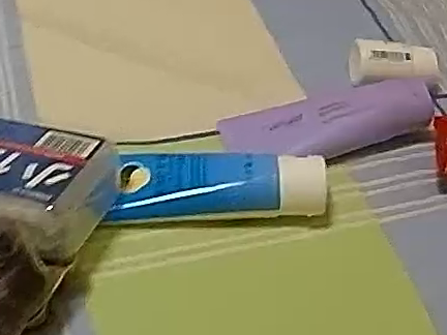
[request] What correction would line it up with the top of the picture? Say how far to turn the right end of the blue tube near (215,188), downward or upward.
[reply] Turn it 1° down
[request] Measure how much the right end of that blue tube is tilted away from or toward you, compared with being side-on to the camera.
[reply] 2° toward
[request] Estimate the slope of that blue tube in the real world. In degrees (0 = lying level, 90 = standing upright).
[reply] 9°
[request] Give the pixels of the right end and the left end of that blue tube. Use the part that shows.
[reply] (328,186) and (101,190)
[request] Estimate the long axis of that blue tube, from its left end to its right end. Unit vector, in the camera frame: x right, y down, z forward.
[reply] [1.00, -0.02, -0.03]
